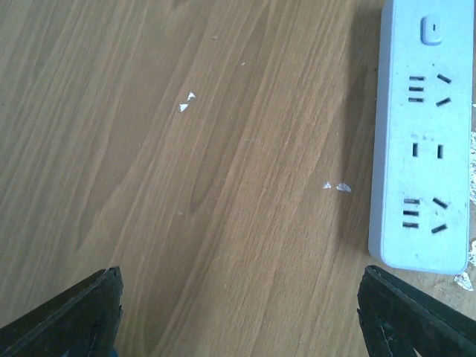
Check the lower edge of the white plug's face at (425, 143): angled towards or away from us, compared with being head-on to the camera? towards
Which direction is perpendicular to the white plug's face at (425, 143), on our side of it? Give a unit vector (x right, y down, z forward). (-0.15, -0.14, -0.98)
